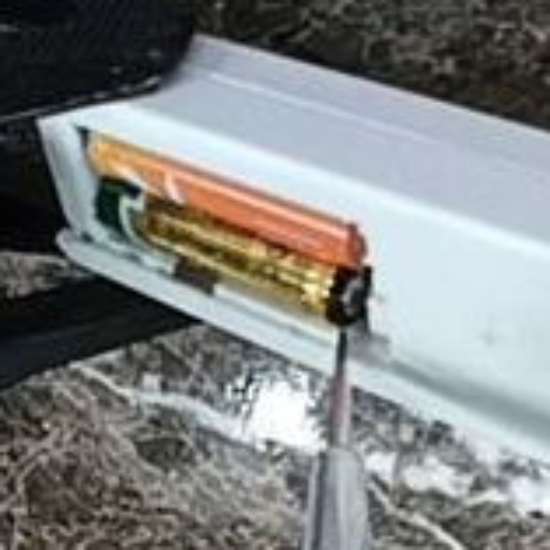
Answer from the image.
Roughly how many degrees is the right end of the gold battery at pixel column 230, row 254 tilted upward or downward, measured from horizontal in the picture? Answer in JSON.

{"direction": "down", "degrees": 23}

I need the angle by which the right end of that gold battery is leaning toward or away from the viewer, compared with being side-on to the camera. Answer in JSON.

{"direction": "toward", "degrees": 33}

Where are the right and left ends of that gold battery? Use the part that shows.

column 364, row 311 and column 95, row 196

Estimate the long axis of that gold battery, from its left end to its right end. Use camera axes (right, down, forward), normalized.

x=0.79, y=0.33, z=-0.51

